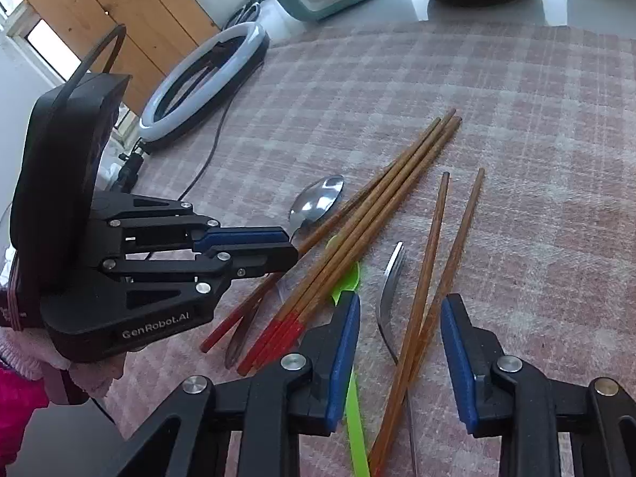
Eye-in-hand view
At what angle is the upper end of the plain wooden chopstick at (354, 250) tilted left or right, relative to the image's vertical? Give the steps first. Ends: upper (461, 118); lower (250, 381)
Result: 39 deg right
